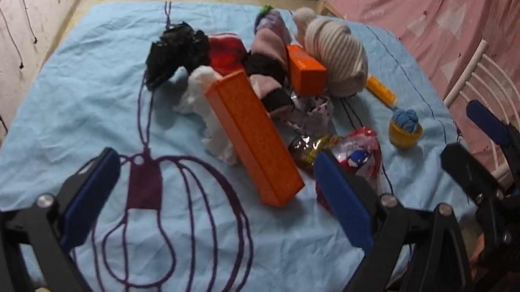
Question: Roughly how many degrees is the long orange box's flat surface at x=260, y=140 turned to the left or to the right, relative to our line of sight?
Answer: Right by 24°.

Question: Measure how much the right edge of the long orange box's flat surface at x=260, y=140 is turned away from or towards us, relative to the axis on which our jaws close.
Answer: Away by 12°.

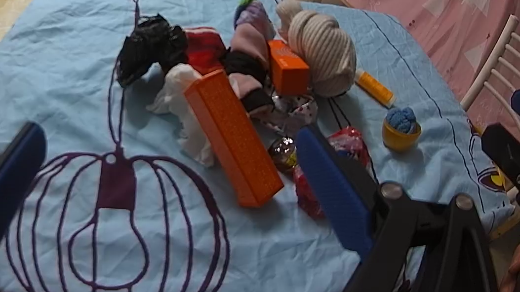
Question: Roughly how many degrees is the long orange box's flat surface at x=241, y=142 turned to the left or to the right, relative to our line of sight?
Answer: Right by 28°.

